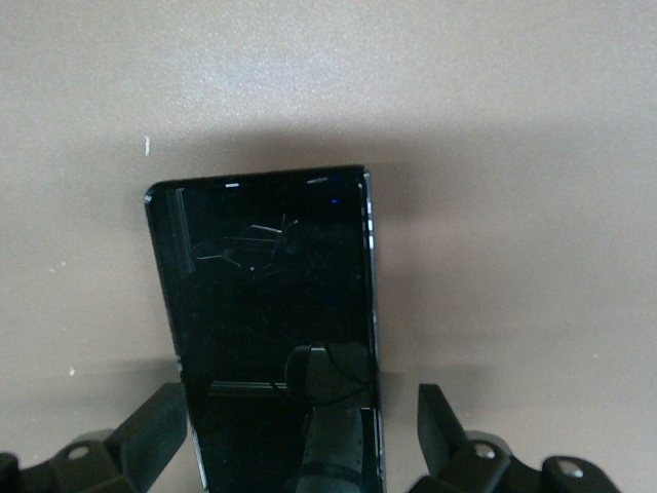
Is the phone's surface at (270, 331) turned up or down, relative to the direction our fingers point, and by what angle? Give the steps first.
Normal (right, down, forward): x=-0.03, y=0.28, z=-0.96
Fingers: x=0.00, y=-0.11, z=0.99
Result: 10 degrees down

